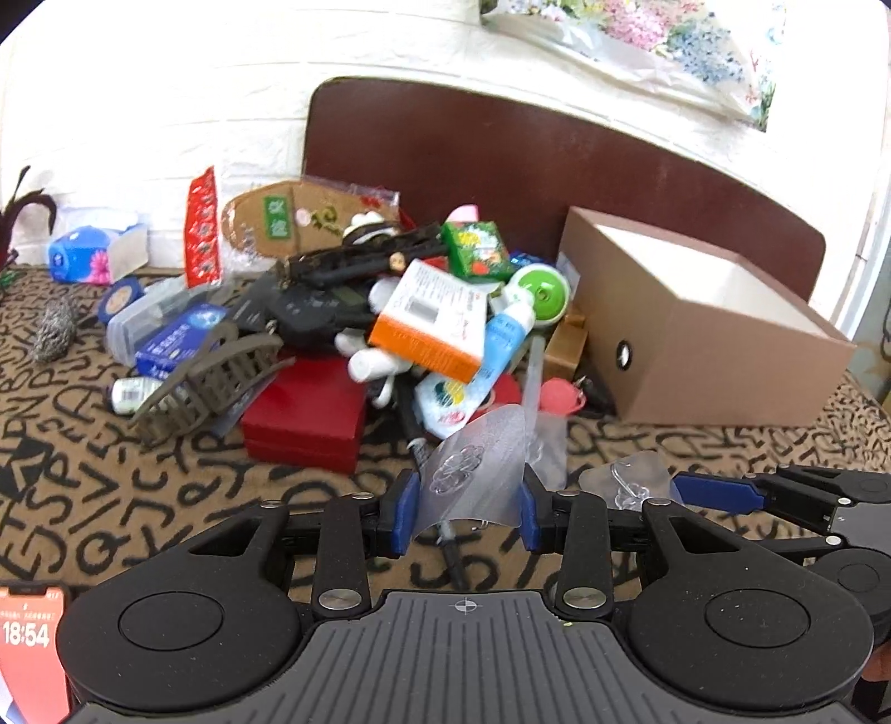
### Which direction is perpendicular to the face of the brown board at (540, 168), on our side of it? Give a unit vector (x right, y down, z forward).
(0.04, 0.49, -0.87)

